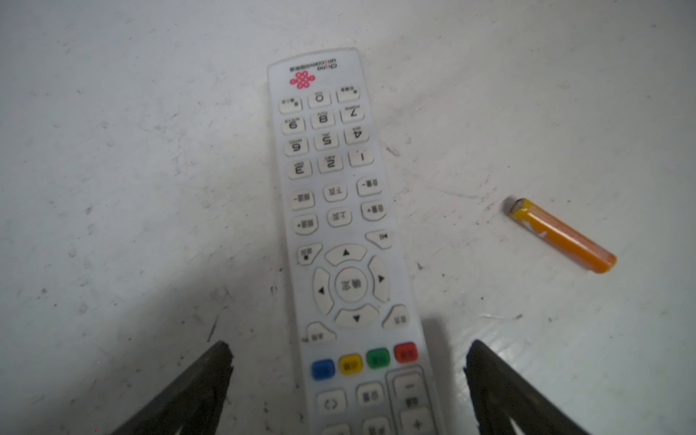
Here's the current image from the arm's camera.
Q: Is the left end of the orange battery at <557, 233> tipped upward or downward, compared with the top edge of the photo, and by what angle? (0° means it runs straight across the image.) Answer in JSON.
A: {"direction": "up", "degrees": 33}
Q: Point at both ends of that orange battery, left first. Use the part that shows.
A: <513, 204> and <610, 268>
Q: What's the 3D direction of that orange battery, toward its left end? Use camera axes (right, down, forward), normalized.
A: x=-0.80, y=-0.58, z=0.17
